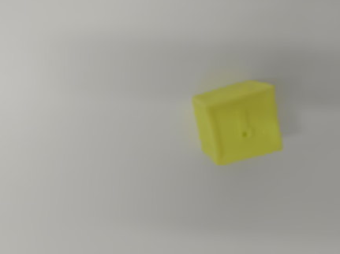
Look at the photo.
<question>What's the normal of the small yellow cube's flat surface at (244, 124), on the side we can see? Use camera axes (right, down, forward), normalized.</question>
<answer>[0.20, 0.17, -0.97]</answer>
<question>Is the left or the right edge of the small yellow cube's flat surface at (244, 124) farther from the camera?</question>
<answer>Right.</answer>
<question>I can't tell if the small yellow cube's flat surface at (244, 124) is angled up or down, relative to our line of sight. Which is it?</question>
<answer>Down.</answer>
